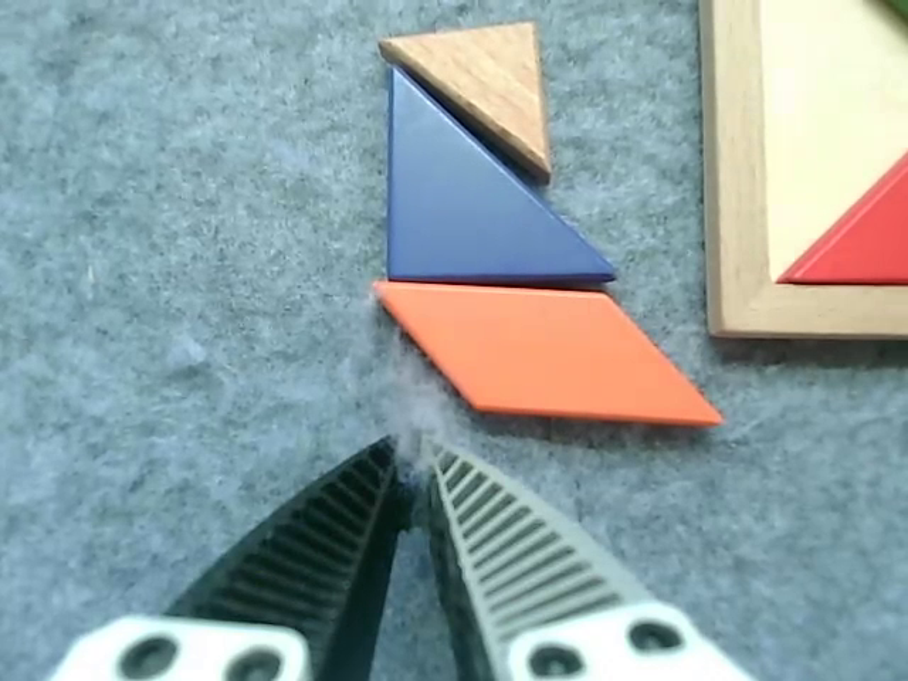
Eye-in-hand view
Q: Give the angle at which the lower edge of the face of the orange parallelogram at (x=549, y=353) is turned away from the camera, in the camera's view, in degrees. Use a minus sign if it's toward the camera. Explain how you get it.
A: Normal (right, down, forward): (-0.05, -0.14, -0.99)
Result: -7
